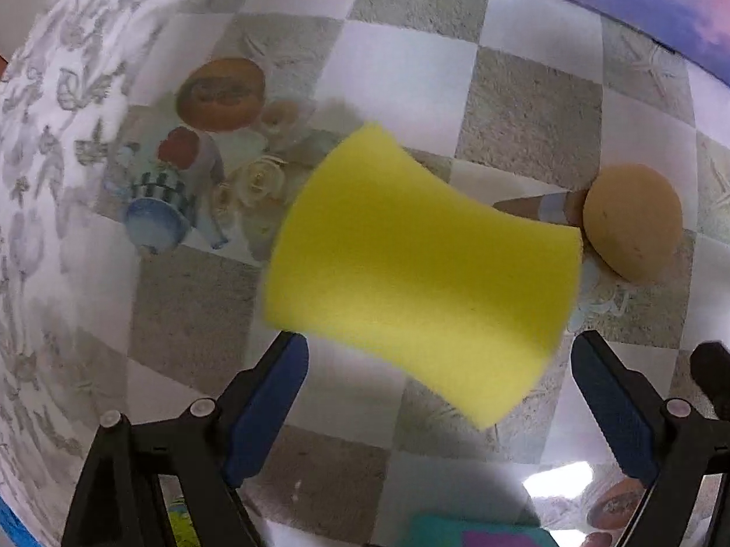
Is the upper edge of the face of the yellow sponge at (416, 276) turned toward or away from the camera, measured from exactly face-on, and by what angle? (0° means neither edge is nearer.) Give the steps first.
Normal (right, down, forward): [-0.11, 0.03, -0.99]
Result: Toward the camera by 2 deg
